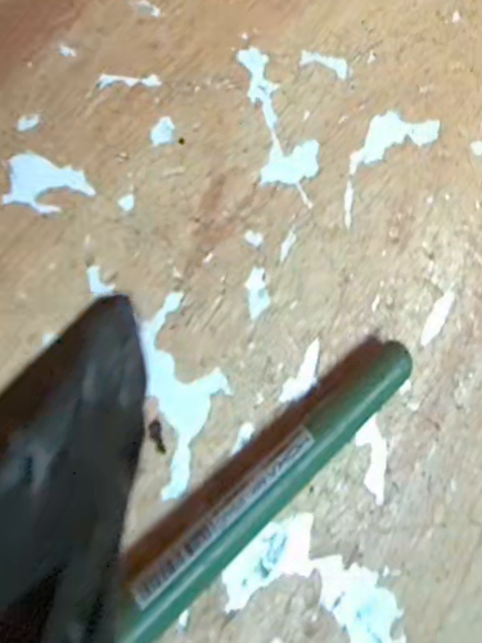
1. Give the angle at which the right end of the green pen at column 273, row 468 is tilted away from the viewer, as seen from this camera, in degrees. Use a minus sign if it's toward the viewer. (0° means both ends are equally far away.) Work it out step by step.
Ends: right column 404, row 344; left column 115, row 619
Axis, left to right (right, down, forward): x=0.80, y=-0.52, z=0.32
Result: 17
